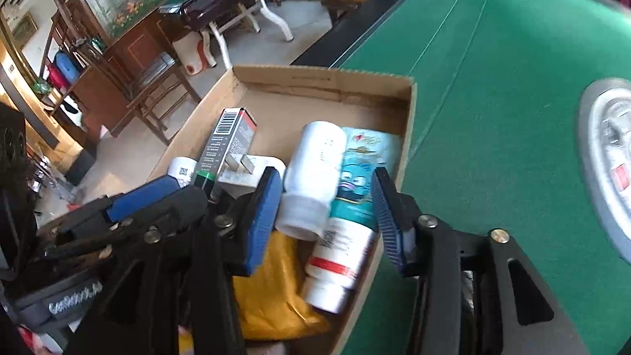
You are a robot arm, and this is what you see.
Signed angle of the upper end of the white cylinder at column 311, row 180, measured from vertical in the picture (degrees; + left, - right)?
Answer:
-16
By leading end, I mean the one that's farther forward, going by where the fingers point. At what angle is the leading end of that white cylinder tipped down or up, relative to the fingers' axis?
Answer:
34° up
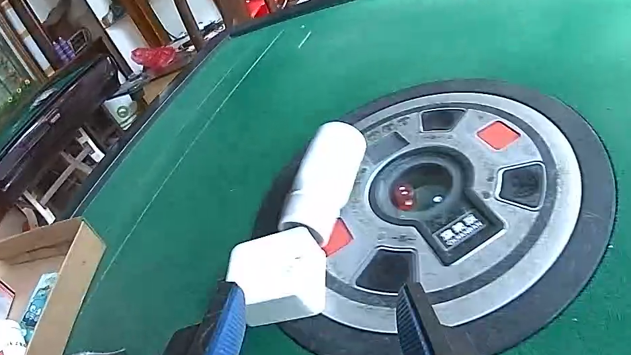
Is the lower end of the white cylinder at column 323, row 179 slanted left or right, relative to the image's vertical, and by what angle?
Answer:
23° left
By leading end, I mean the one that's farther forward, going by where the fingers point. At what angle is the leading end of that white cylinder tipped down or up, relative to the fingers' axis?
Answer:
38° up
